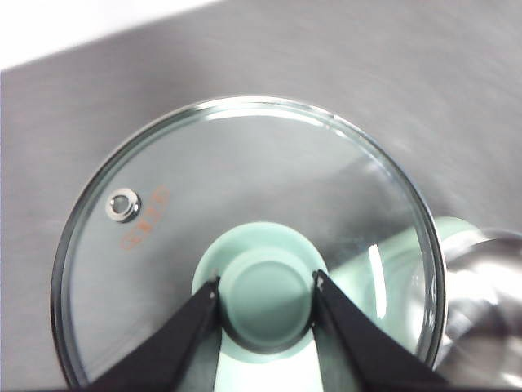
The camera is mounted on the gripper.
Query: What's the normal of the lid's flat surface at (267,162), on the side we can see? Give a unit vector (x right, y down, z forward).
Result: x=0.08, y=-0.07, z=-0.99
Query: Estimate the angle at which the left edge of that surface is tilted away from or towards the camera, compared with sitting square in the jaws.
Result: 6 degrees towards
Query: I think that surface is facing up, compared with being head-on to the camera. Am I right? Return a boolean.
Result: true
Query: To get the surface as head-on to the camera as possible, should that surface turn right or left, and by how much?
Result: turn it 6 degrees left
